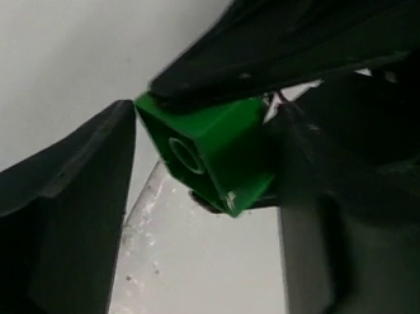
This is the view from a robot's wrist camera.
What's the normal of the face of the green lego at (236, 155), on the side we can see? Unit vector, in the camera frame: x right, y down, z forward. x=0.62, y=0.37, z=-0.69
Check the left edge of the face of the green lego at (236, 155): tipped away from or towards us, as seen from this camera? towards us
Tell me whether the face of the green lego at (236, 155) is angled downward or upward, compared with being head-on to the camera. downward
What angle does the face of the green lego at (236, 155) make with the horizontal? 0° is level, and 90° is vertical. 17 deg
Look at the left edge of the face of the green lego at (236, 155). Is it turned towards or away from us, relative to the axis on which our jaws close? towards us
